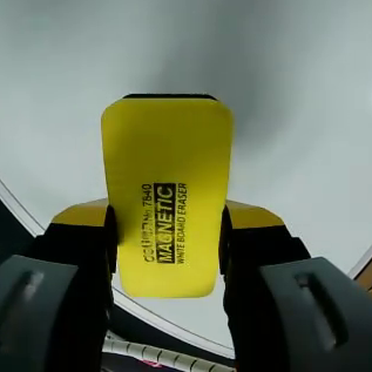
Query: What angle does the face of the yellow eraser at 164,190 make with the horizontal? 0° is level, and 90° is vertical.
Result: 7 deg
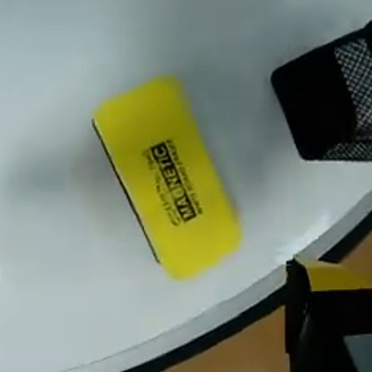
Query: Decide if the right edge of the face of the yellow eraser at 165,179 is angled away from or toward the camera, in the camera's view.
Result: Away from the camera
